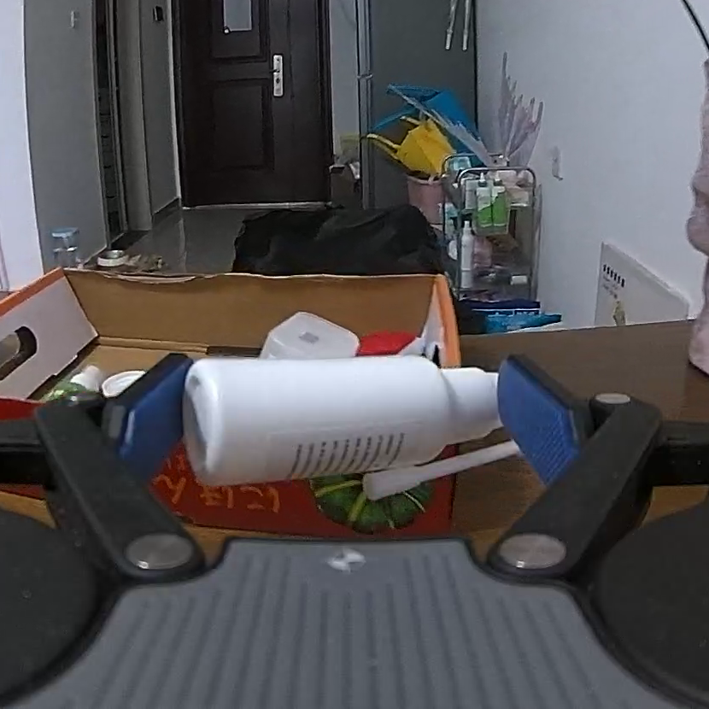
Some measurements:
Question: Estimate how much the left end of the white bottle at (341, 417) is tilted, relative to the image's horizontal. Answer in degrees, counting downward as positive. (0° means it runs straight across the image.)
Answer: 5

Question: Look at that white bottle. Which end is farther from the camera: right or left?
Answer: Right

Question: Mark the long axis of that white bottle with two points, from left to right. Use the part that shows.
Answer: (183, 426) and (499, 398)

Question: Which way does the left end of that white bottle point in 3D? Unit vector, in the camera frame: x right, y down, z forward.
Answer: x=-0.88, y=0.04, z=-0.47

